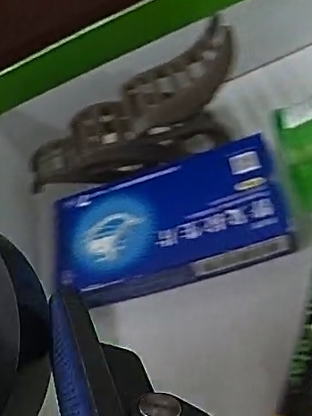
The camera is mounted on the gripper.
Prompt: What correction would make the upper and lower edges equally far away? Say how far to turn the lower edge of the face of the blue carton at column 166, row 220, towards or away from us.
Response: Turn it away from us by 31°.

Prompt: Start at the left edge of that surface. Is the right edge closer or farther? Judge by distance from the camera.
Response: Closer.

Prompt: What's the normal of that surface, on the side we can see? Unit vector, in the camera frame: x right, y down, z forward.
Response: x=-0.32, y=-0.51, z=-0.80

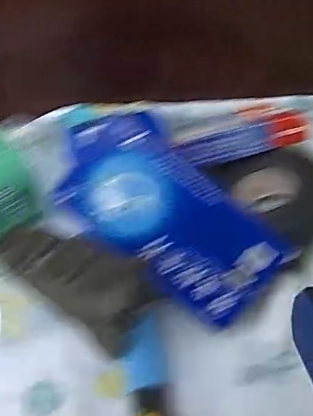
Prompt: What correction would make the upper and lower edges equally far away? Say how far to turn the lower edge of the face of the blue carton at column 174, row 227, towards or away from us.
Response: Turn it towards us by 9°.

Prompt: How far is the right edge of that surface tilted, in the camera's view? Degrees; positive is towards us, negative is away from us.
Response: 2

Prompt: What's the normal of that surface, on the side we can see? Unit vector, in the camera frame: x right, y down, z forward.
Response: x=-0.07, y=0.12, z=-0.99

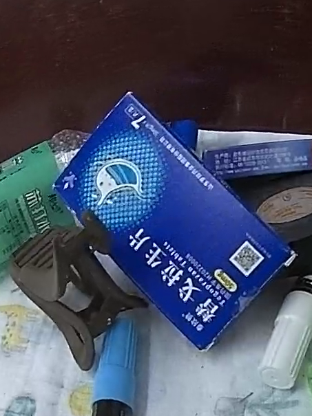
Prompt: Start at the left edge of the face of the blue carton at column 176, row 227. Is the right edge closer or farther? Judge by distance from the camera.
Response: Closer.

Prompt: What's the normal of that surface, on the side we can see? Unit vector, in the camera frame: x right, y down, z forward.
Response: x=-0.37, y=-0.12, z=-0.92

